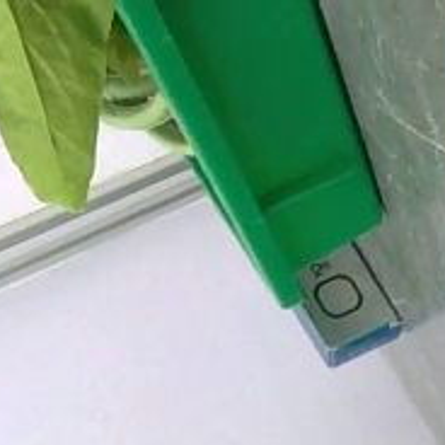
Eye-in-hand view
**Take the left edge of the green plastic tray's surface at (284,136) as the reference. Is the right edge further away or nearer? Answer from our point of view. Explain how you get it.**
Normal (right, down, forward): [0.50, 0.50, -0.70]
Result: further away

